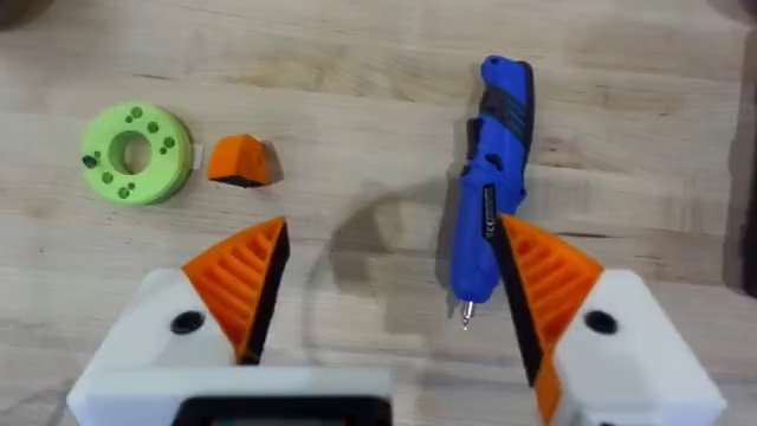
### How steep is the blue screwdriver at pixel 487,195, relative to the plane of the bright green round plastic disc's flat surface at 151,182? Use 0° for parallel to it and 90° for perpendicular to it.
2°

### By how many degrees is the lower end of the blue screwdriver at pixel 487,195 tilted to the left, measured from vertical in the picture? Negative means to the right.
12

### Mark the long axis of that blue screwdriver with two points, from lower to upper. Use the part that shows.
460,327 and 515,57

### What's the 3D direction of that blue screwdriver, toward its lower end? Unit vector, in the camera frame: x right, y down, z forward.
[-0.22, 0.97, -0.05]

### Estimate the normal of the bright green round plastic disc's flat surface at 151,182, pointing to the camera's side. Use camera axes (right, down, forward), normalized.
[-0.03, -0.02, -1.00]

